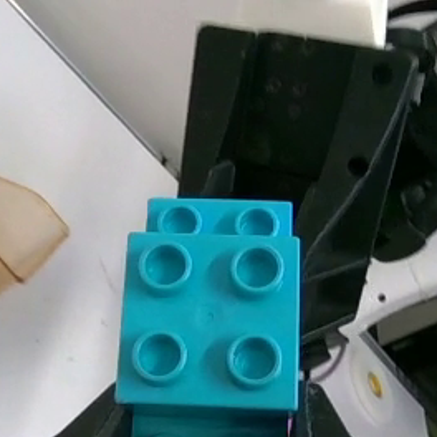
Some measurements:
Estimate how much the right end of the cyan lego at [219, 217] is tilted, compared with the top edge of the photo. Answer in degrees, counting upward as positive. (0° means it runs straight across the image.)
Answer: -1
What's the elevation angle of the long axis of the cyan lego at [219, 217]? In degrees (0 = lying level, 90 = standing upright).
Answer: 52 deg
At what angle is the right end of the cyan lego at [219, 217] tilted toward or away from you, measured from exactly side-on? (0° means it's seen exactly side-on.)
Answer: Toward by 2 deg
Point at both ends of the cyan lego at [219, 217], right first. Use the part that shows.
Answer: [292, 218] and [146, 216]
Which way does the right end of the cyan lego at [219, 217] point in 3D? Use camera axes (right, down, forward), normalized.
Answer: [1.00, 0.02, -0.04]
